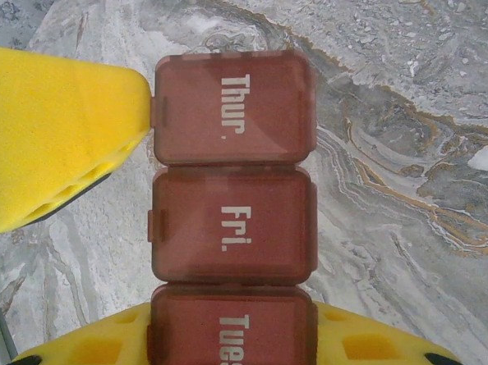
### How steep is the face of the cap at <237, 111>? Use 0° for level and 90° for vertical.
27 degrees.

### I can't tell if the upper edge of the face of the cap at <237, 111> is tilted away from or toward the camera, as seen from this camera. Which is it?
Away.

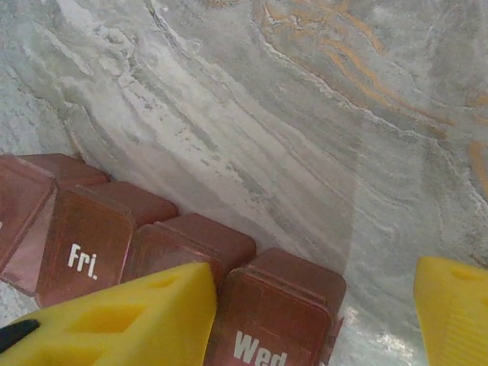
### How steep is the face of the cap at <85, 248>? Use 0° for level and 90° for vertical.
3 degrees.

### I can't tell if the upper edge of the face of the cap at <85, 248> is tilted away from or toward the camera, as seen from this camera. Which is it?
Toward.

